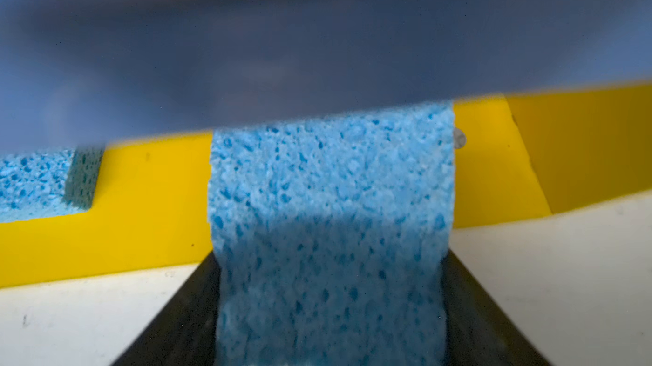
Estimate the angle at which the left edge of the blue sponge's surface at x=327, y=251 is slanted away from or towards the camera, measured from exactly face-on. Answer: 0°
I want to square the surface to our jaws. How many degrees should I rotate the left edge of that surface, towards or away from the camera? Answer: 0°
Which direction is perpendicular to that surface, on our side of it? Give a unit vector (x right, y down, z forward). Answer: x=0.00, y=-0.10, z=-1.00
